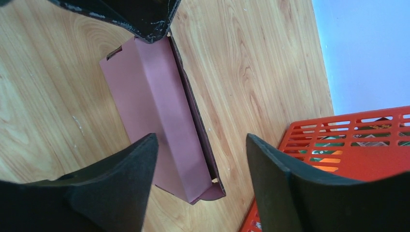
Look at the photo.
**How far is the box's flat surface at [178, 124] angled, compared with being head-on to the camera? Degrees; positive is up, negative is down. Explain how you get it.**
Normal (right, down, forward): x=0.45, y=0.05, z=-0.89
Result: -6

